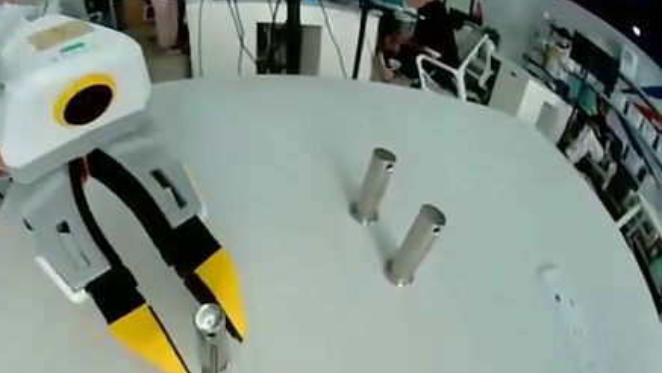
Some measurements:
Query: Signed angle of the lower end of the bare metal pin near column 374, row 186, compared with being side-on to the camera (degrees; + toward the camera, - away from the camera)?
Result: -33
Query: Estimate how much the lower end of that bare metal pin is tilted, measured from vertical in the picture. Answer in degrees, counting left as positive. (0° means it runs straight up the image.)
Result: 20
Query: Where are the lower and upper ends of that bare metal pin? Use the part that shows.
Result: column 359, row 223 and column 386, row 149
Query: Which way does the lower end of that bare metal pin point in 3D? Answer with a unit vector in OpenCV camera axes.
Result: (-0.23, 0.79, 0.57)
